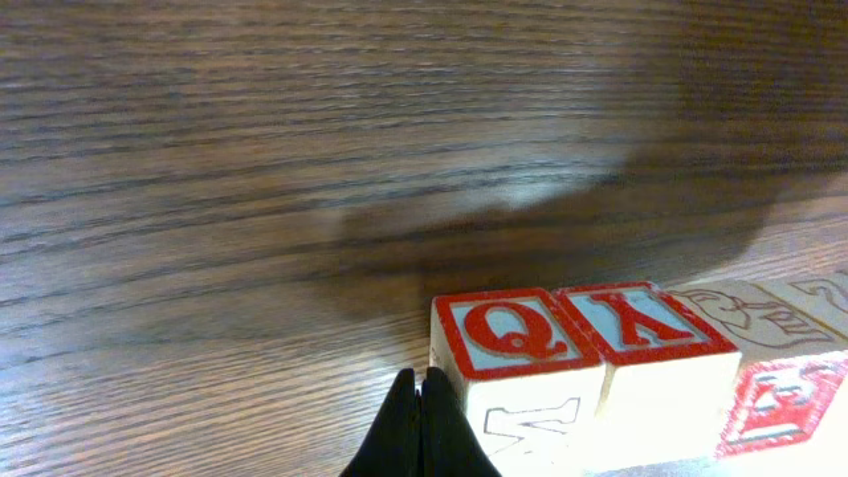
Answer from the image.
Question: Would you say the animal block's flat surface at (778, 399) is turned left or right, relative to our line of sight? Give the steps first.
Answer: Normal (right, down, forward): x=0.17, y=0.40, z=-0.90
Result: right

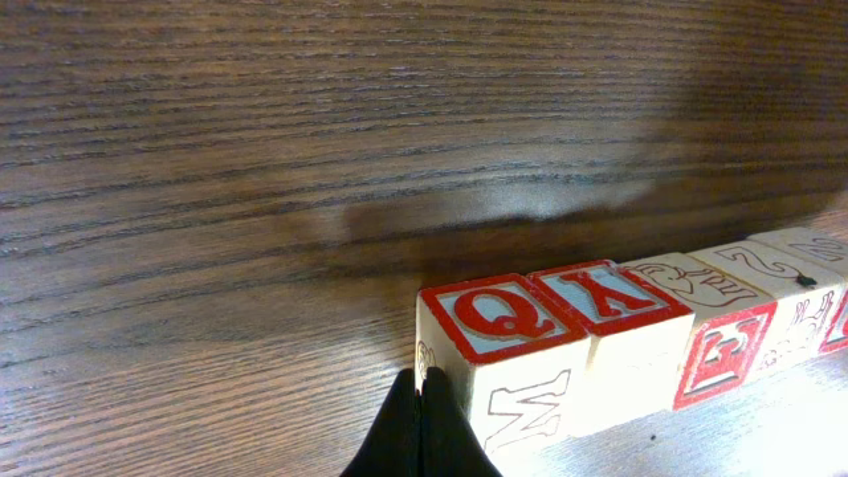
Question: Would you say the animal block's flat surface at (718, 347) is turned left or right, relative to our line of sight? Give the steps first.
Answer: Normal (right, down, forward): x=0.36, y=0.35, z=-0.87
Result: right

